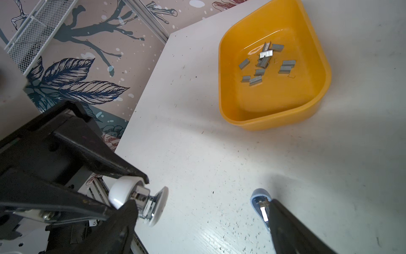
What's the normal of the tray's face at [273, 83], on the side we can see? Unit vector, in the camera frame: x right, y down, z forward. x=-0.57, y=-0.35, z=-0.74
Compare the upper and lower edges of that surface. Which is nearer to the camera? The lower edge.
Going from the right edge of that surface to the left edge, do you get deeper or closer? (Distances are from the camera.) Deeper.
